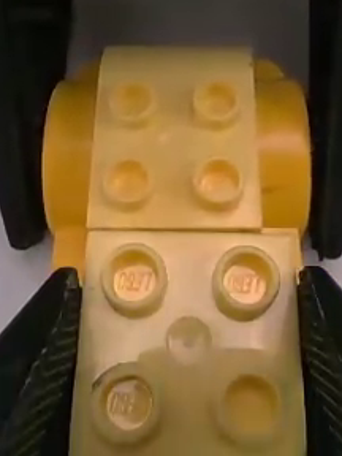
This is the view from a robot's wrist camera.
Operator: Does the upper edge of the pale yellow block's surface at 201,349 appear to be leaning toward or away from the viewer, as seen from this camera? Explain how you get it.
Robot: Normal (right, down, forward): (-0.02, -0.33, -0.94)
Result: away
